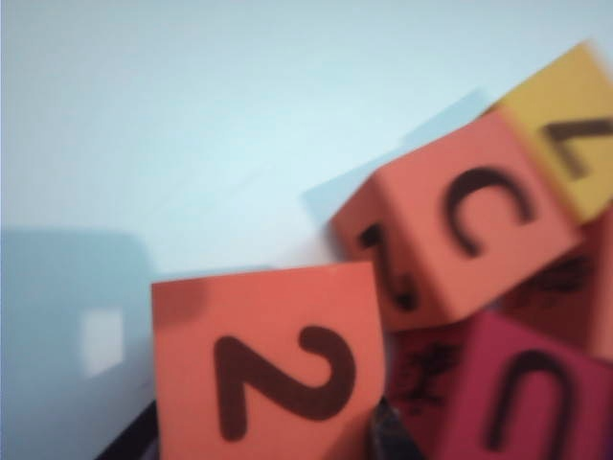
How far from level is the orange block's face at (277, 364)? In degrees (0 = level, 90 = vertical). 3 degrees
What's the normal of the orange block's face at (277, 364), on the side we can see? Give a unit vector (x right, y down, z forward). [0.19, -0.19, -0.96]
